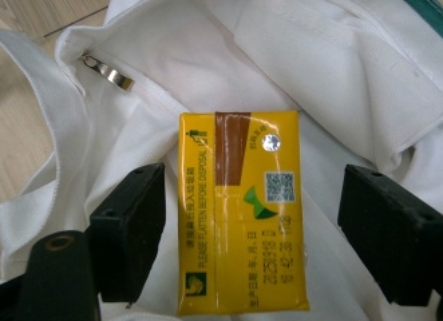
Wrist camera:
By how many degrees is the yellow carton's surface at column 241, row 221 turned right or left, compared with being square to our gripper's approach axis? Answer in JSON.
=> {"direction": "right", "degrees": 1}
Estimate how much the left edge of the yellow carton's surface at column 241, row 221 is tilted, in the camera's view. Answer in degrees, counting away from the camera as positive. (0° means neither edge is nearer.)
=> -5
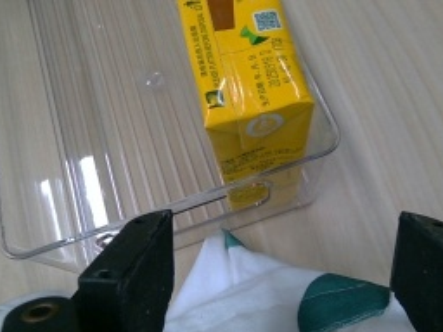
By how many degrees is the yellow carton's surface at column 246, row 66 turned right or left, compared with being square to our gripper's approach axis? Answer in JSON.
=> {"direction": "left", "degrees": 5}
